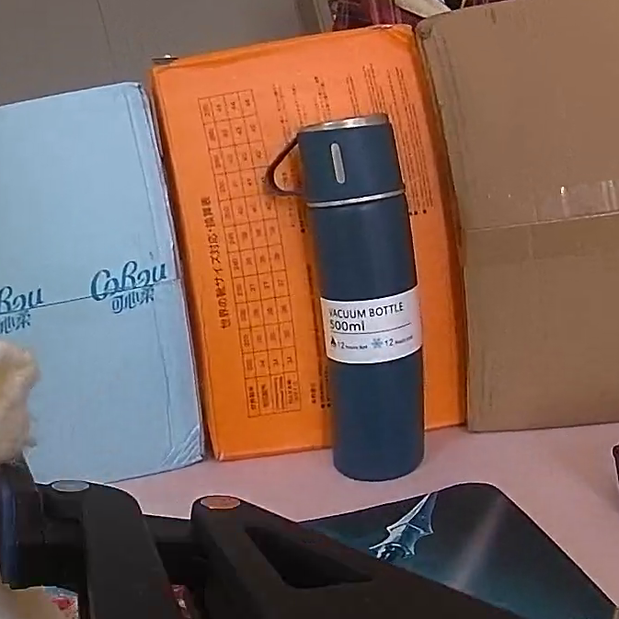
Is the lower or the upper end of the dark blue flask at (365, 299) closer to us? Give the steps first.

Ends: upper (333, 120); lower (379, 480)
Axis, lower to upper (right, down, forward): (-0.15, -0.97, -0.19)
Result: Upper.

